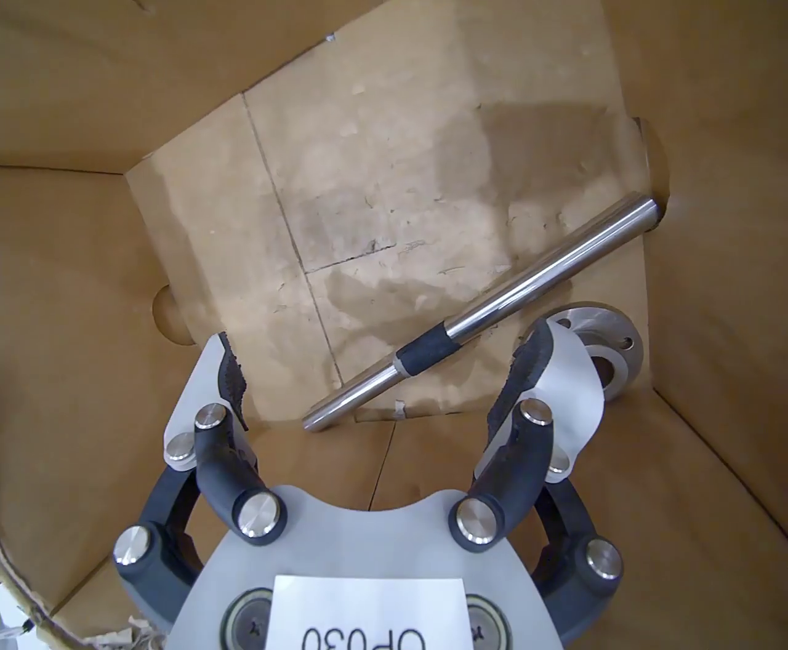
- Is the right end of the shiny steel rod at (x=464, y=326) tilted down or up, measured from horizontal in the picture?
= up
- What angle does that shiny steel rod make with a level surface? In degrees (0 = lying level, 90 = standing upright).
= 0°
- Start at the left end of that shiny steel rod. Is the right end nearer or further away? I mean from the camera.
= nearer
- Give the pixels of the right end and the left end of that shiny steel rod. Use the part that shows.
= (x=655, y=202) and (x=302, y=424)
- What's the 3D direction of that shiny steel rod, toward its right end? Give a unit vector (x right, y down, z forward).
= [0.76, -0.52, -0.39]
